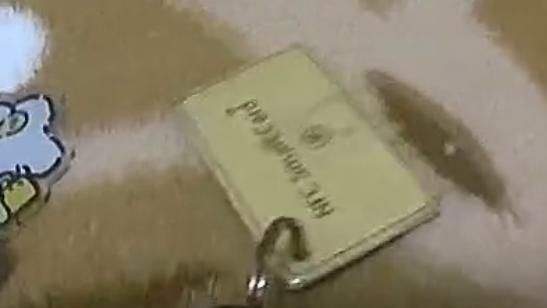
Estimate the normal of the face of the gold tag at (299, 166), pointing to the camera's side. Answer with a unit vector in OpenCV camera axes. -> x=-0.12, y=-0.60, z=-0.79
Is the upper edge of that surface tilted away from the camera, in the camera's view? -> yes
